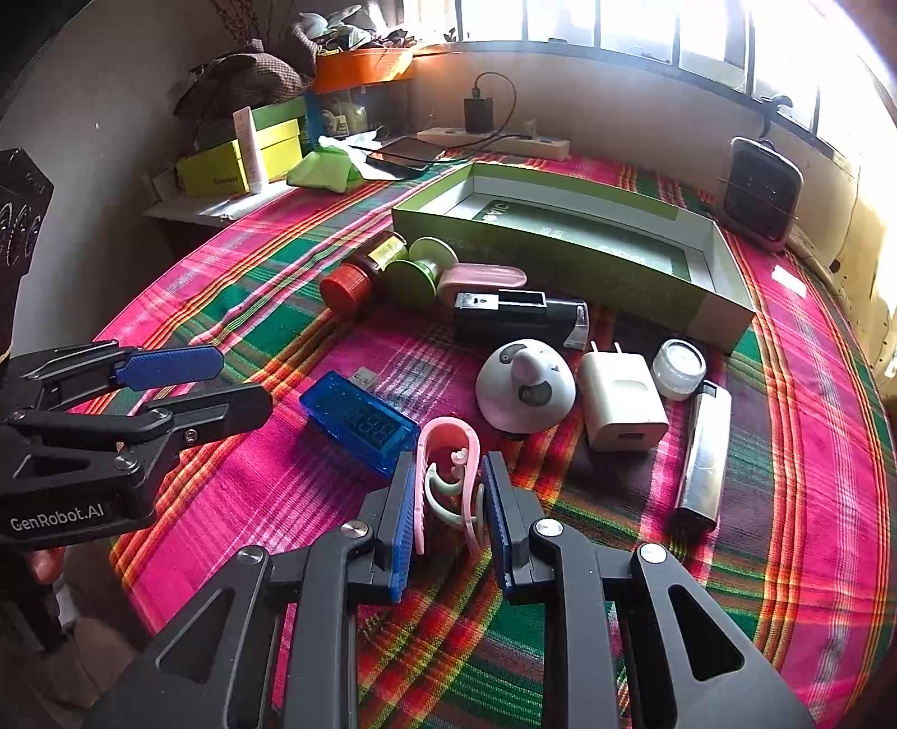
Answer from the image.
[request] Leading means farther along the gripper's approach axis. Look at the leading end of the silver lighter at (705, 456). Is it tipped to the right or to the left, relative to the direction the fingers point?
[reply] Right
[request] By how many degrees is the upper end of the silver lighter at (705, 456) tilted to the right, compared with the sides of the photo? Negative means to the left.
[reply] 7
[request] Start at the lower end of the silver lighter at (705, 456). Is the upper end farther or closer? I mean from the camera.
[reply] Farther
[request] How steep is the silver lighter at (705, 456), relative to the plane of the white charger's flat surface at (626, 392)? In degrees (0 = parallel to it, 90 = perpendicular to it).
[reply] 2 deg
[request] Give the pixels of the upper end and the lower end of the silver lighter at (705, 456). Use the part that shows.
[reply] (710, 380) and (692, 531)
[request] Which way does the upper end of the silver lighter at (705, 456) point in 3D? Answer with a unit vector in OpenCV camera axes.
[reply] [0.53, -0.63, 0.56]
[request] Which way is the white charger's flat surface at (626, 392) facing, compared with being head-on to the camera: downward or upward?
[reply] Up
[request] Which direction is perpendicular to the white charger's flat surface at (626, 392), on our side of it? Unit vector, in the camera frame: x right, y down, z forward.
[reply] [-0.03, -0.71, -0.71]
